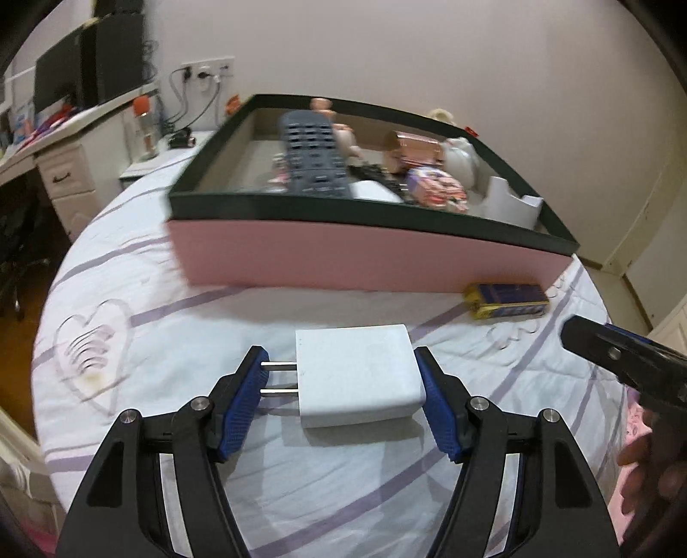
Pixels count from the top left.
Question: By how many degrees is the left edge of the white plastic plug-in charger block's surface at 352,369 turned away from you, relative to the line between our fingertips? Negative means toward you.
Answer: -6

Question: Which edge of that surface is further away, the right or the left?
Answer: Right.

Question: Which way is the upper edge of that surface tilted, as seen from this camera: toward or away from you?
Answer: Away.

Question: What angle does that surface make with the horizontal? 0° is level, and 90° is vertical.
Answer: 4°.

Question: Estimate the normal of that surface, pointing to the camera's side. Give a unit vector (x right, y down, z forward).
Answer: [0.14, -0.69, -0.71]

